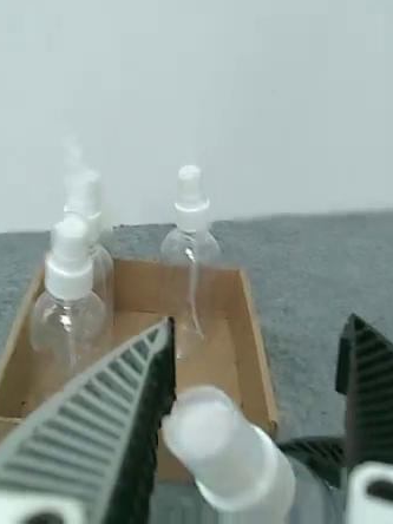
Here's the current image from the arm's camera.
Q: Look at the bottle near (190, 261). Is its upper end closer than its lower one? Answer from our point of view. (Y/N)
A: Y
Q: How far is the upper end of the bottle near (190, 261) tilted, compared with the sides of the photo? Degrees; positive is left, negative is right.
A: -2
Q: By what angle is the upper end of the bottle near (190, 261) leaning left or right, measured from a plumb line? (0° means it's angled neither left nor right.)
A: Left by 4 degrees
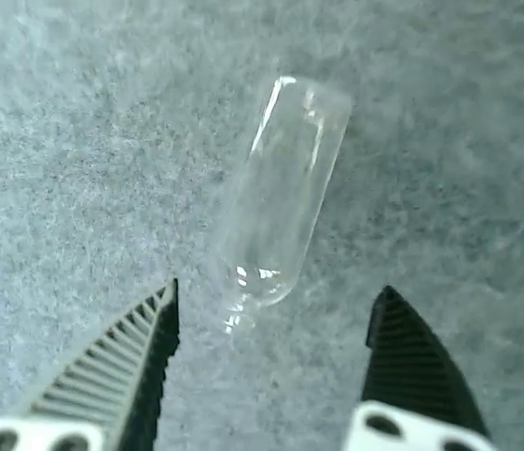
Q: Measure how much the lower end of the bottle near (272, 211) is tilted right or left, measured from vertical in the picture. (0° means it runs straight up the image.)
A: Left by 18 degrees
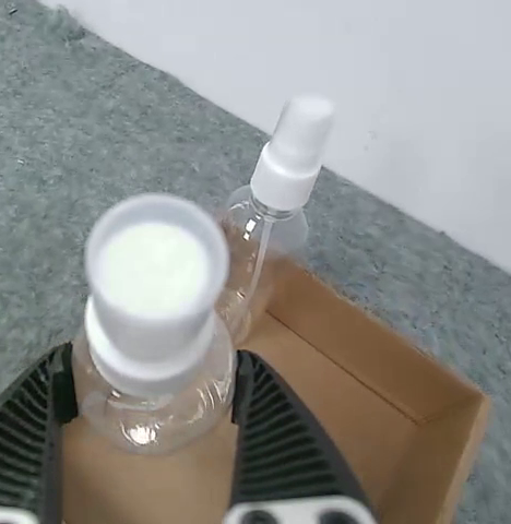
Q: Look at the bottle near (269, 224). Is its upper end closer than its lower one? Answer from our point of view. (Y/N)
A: Y
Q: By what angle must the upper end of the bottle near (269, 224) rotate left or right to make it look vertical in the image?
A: Turn it left by 16 degrees
